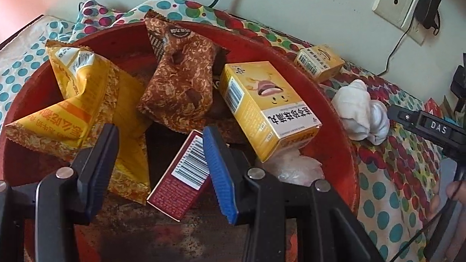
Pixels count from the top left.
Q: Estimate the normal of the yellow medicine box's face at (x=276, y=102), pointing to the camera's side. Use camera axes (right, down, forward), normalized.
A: [0.30, -0.61, -0.73]
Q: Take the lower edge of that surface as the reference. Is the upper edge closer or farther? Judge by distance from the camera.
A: Farther
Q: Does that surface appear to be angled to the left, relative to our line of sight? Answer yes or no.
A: No
